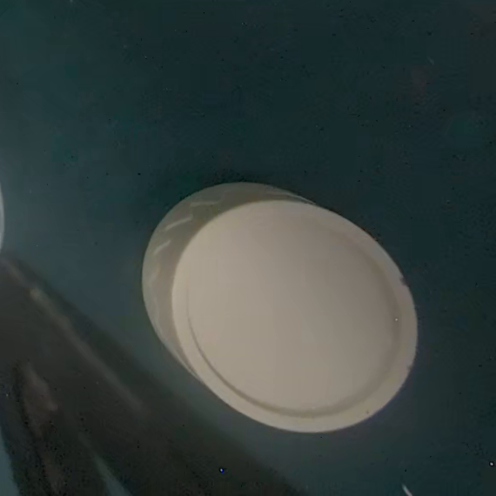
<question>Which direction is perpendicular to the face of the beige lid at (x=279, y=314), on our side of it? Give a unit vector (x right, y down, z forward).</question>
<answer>x=0.51, y=0.30, z=-0.81</answer>
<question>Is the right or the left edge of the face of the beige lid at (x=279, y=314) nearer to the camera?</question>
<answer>left</answer>
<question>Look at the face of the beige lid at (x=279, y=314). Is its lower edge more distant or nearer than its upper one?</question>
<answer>more distant</answer>
